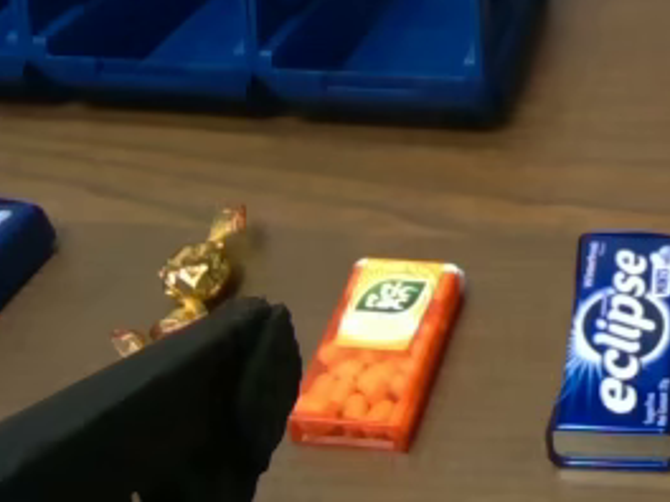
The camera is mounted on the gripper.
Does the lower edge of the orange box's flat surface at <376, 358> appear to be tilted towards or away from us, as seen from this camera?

Towards us

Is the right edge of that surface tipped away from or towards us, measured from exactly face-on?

Towards us

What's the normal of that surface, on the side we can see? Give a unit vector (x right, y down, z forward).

(-0.26, -0.63, -0.74)

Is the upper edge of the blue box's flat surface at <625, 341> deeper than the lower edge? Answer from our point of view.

Yes

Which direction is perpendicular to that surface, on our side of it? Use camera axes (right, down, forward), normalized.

(-0.24, -0.67, -0.71)

